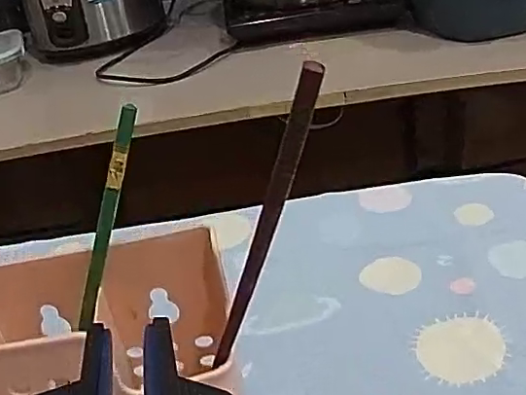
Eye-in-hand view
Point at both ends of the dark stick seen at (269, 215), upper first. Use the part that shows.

(315, 61) and (217, 367)

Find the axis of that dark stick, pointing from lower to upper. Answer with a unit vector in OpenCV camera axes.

(0.24, -0.80, -0.55)

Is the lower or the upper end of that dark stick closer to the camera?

The upper end.

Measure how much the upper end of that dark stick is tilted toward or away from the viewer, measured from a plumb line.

Toward the viewer by 7°.

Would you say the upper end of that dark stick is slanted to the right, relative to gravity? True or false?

True.

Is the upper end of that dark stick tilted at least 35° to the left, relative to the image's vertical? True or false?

False.

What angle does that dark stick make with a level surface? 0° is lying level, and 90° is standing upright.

67°.

